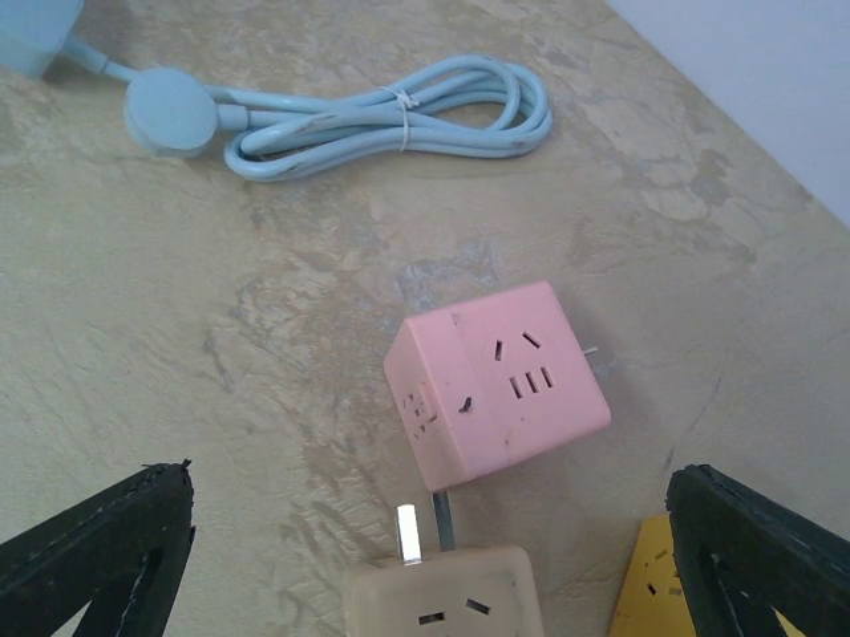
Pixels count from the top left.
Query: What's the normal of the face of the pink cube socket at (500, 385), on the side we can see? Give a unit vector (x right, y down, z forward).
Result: (0.21, -0.39, -0.90)
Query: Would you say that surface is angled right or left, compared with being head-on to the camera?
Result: right
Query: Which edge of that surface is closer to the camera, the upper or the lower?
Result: the lower edge
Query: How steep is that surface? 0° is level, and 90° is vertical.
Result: 1 degree
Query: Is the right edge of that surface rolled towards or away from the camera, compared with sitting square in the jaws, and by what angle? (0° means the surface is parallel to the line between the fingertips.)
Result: 13 degrees away from the camera
